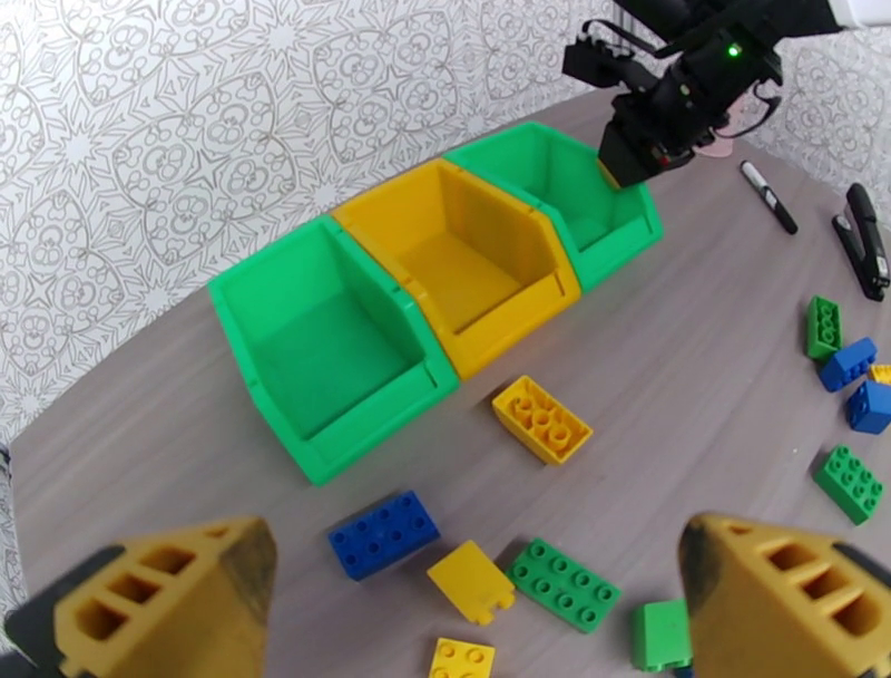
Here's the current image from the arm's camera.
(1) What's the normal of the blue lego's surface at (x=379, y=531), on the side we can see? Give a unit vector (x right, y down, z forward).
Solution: (-0.12, -0.61, -0.78)
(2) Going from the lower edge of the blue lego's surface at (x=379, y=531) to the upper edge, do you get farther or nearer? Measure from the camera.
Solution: farther
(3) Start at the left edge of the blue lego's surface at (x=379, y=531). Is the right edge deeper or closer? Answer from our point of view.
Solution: closer
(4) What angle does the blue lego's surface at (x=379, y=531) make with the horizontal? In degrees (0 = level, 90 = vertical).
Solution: 1°
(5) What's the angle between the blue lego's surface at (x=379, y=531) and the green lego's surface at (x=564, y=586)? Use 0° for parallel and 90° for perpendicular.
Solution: 3°
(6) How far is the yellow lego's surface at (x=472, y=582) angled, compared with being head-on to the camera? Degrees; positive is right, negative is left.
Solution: -4
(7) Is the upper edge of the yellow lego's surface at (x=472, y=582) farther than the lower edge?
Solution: yes
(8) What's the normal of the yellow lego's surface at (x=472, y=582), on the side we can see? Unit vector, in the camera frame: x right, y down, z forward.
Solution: (-0.12, -0.62, -0.78)
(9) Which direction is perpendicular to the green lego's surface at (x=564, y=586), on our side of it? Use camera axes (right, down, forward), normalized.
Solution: (-0.12, -0.65, -0.75)
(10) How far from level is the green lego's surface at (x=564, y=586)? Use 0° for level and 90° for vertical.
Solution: 2°
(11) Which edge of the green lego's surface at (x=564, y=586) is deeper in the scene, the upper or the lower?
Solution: upper
